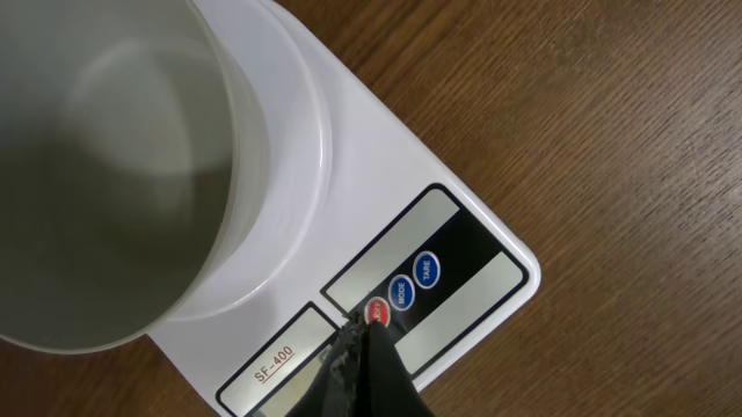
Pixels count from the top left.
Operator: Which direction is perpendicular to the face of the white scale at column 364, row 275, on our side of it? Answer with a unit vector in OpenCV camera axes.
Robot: (-0.12, 0.12, -0.99)
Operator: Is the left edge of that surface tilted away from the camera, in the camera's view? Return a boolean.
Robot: true
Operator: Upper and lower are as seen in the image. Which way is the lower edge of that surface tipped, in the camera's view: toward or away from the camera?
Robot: away
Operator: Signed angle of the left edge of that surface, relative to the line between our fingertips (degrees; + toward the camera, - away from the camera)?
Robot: -7
